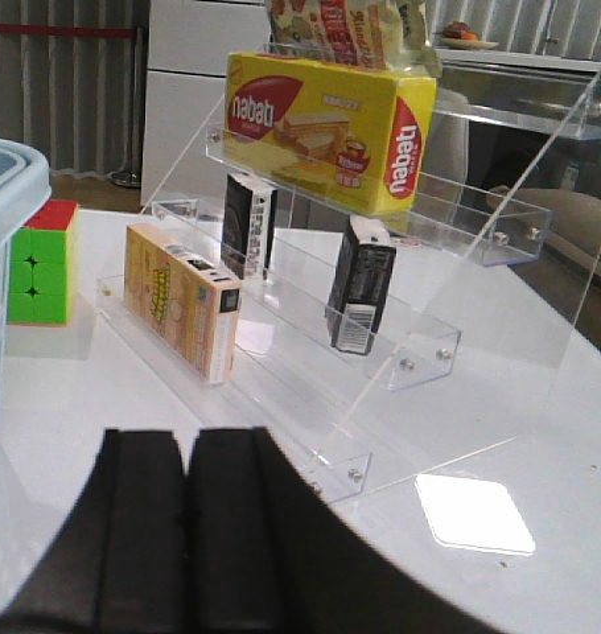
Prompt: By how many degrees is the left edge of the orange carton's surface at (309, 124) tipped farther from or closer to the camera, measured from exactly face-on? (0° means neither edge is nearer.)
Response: 49 degrees farther

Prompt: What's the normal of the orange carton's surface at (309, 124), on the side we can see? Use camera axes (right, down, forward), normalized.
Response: [-0.76, 0.18, -0.62]

